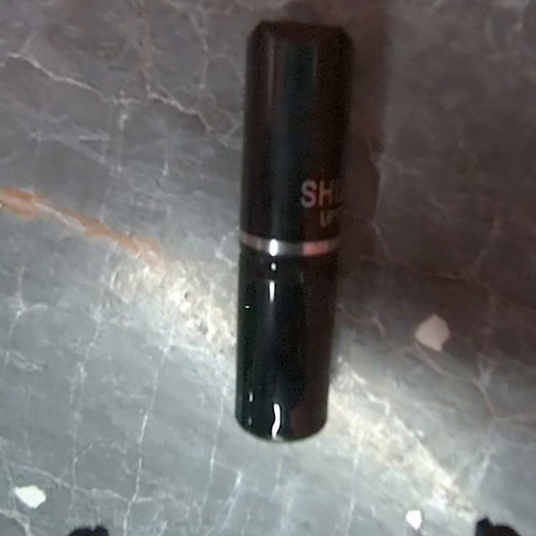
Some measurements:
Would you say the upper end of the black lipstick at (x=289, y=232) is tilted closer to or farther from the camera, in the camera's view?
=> closer to the camera
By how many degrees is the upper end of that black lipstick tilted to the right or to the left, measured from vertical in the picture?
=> to the right by 4 deg
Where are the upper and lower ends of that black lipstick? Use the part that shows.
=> (x=305, y=21) and (x=274, y=441)
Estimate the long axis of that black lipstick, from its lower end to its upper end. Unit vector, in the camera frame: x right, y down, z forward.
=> x=0.07, y=-0.95, z=-0.30
